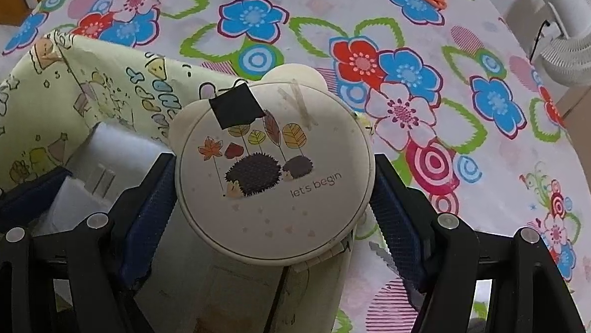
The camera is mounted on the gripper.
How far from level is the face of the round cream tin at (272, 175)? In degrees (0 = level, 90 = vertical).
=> 12°.
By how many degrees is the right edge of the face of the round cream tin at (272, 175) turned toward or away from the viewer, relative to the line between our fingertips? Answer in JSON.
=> {"direction": "toward", "degrees": 8}
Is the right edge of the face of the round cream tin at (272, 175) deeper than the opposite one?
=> Nope.
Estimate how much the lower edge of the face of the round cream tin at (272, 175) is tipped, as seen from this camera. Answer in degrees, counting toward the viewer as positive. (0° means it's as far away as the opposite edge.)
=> 20
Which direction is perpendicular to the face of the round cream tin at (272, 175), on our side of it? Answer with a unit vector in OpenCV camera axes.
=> [-0.07, -0.37, -0.93]
